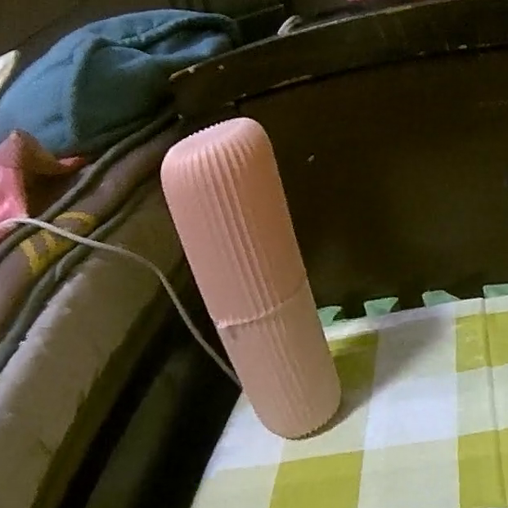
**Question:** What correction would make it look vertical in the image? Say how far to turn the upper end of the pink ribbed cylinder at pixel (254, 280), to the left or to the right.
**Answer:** Turn it right by 19 degrees.

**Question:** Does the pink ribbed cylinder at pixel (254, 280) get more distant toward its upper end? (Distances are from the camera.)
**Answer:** No.

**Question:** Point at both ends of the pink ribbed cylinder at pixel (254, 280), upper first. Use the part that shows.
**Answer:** (209, 126) and (312, 432)

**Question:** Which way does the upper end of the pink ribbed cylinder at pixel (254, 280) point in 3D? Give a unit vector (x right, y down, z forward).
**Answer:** [-0.32, -0.87, -0.38]

